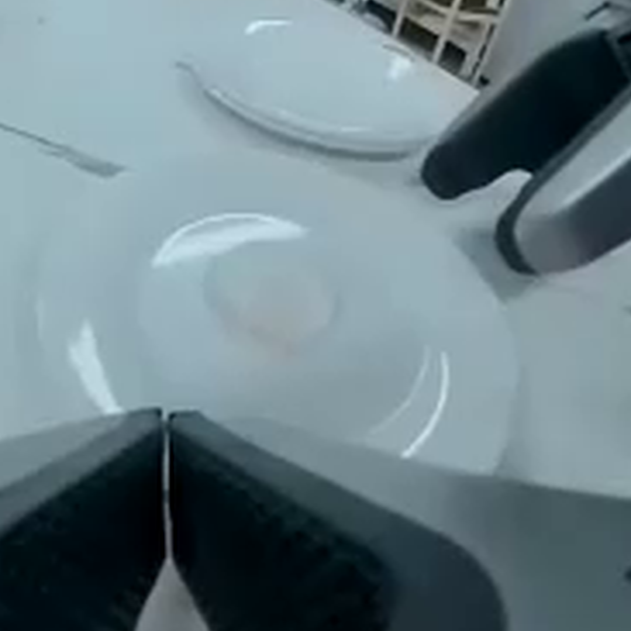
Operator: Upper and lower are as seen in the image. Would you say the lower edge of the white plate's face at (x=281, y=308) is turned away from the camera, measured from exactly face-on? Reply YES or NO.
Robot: NO
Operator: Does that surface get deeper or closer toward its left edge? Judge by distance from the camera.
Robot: closer
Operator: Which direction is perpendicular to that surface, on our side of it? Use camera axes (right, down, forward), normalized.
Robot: (0.29, -0.61, -0.74)
